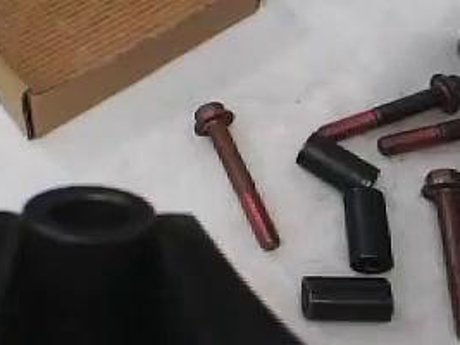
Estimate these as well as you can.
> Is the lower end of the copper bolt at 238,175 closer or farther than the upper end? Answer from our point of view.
Closer
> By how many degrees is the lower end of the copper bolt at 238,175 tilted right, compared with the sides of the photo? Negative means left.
25
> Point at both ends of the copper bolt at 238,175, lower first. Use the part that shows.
273,249 and 205,104
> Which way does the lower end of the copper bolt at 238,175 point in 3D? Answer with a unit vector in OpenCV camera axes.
[0.38, 0.86, -0.35]
